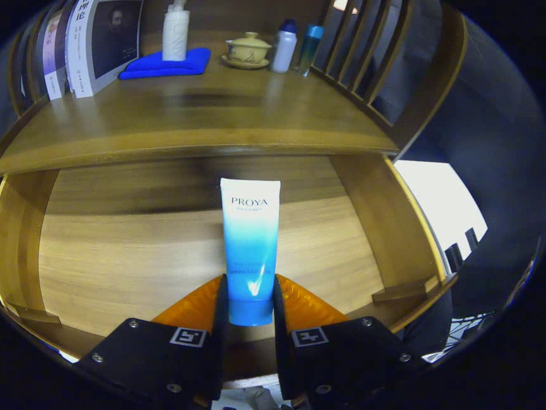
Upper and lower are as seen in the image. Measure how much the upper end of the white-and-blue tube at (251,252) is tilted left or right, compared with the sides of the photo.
1° left
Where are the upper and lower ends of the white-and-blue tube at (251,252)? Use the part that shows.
(249,177) and (252,326)
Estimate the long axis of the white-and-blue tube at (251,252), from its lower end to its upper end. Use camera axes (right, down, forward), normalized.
x=-0.01, y=-1.00, z=-0.07
